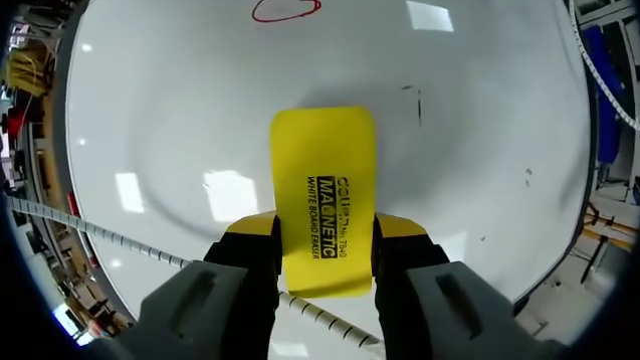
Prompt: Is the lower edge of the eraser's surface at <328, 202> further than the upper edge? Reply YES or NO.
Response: YES

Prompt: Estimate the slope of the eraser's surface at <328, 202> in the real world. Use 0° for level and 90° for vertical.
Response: 4°.

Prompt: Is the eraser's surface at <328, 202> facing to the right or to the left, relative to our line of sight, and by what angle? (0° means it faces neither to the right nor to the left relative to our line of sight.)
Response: 0°.

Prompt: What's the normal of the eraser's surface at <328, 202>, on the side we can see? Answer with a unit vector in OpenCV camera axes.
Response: (-0.04, 0.20, -0.98)

